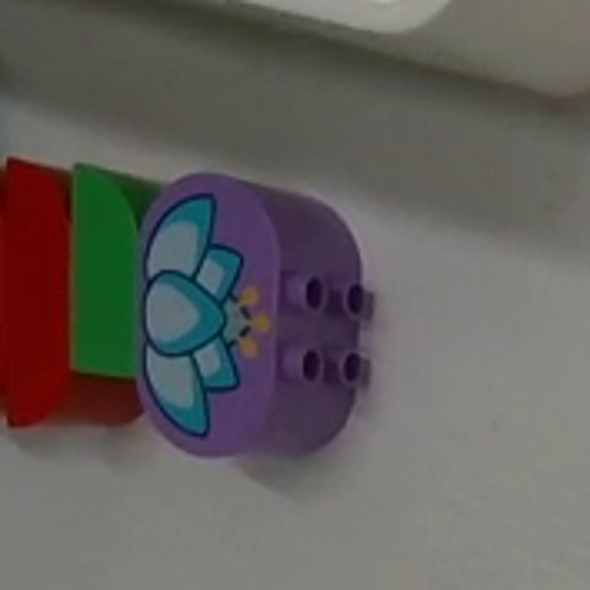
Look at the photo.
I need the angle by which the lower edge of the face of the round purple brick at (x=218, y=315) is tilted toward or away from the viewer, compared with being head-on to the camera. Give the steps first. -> Normal (right, down, forward): [-0.57, -0.07, -0.82]
Result: 4° toward the viewer
